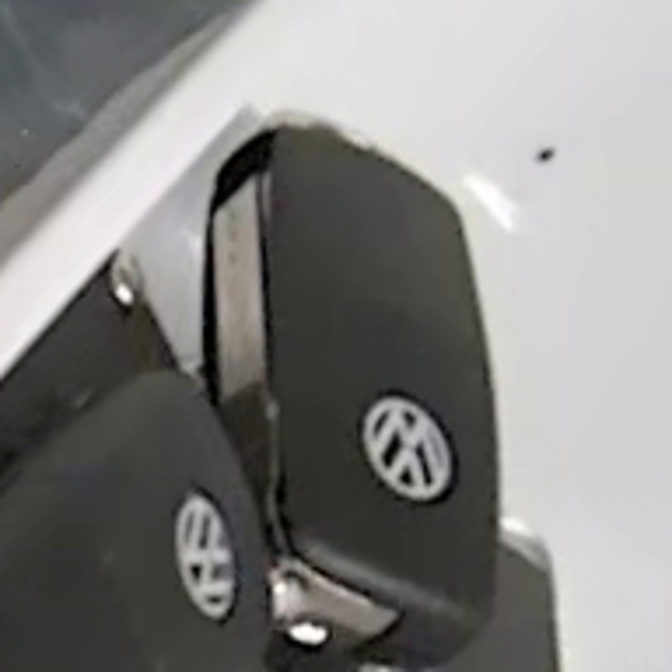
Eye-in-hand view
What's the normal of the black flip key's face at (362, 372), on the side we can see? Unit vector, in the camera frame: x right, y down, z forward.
[0.68, -0.50, -0.54]
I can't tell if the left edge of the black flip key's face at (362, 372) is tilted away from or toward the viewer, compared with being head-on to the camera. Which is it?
Toward the viewer.
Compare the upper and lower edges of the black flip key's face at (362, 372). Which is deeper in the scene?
The upper edge.
